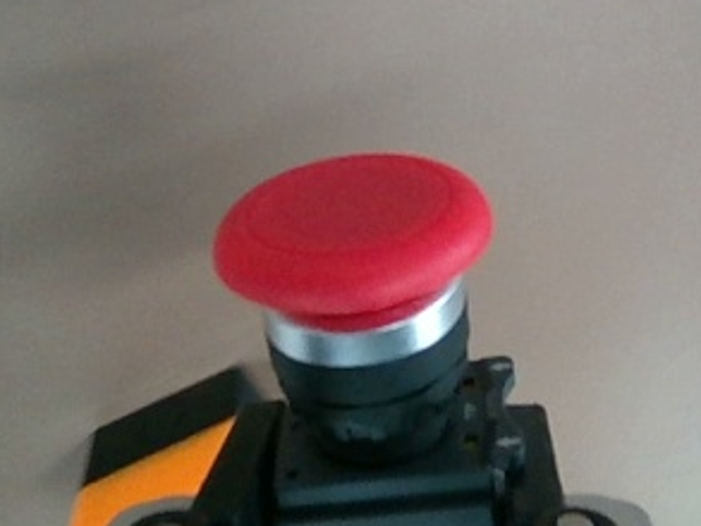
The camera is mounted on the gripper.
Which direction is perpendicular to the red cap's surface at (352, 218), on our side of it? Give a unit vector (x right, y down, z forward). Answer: (-0.11, -0.81, -0.57)
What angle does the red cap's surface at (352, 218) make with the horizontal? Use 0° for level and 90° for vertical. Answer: 90°
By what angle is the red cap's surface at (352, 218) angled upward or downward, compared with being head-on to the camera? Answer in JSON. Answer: {"direction": "up", "degrees": 58}
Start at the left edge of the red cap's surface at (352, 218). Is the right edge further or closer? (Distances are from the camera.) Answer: closer
